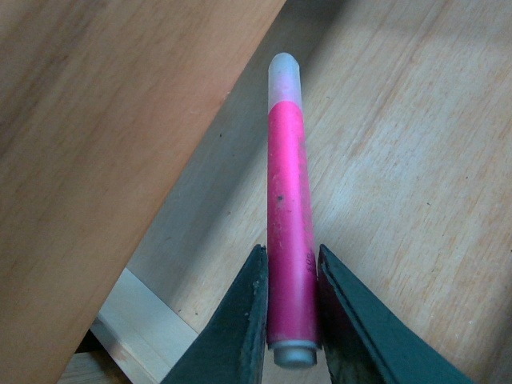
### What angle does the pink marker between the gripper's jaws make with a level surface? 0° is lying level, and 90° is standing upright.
14°

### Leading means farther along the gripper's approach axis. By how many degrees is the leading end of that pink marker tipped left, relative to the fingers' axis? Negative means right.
-1

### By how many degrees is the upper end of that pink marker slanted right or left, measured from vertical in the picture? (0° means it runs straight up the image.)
left by 3°

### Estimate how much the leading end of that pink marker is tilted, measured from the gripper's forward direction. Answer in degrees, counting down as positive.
-25

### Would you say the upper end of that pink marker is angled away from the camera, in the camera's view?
yes

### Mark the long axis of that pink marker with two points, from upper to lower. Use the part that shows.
282,53 and 297,367

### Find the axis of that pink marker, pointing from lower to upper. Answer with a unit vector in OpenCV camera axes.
x=0.02, y=-0.81, z=0.58

